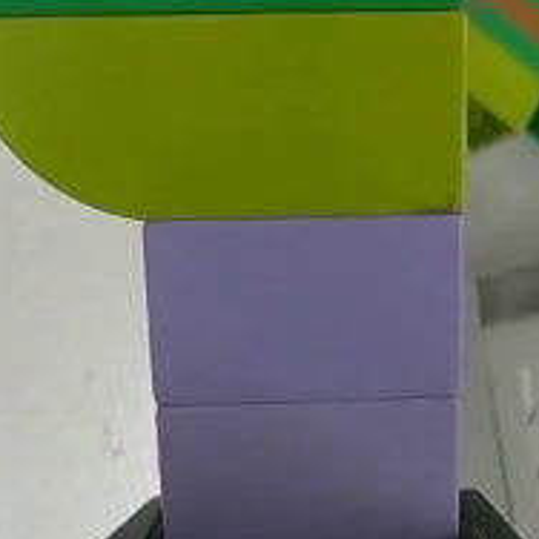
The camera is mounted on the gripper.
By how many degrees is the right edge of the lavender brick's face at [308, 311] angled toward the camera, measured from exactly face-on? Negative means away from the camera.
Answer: -3
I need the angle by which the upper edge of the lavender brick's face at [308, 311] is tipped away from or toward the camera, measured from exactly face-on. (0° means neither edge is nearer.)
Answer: Toward by 15 degrees
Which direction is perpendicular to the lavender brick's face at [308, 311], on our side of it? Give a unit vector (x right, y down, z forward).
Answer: (0.02, 0.22, -0.97)
